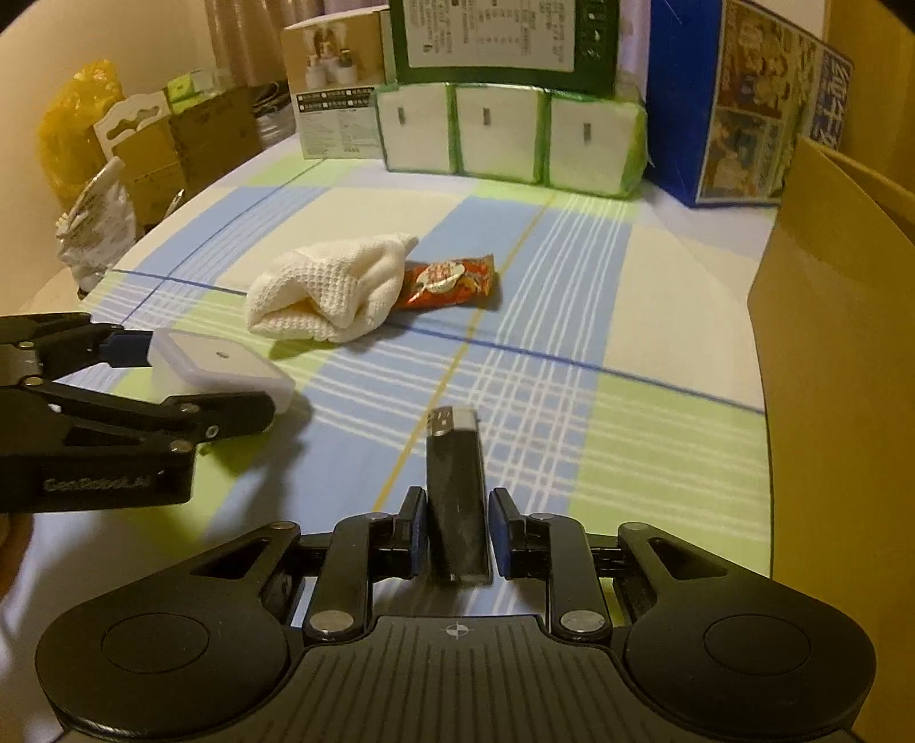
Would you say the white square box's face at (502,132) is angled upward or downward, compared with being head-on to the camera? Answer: down
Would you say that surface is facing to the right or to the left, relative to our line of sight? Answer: left
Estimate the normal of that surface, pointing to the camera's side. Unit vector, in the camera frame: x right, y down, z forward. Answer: x=-0.35, y=0.70, z=-0.62
